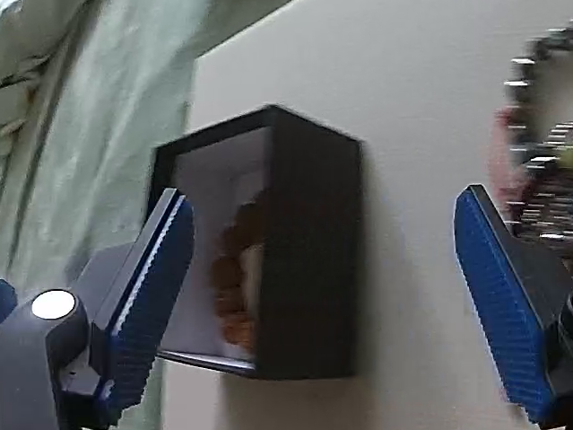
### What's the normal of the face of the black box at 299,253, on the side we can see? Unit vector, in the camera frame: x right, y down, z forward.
[0.67, -0.11, -0.74]

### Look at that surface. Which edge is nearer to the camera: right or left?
the left edge

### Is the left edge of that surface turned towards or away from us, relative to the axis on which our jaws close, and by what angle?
towards us by 45 degrees

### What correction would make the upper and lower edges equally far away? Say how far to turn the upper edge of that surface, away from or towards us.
turn it towards us by 5 degrees

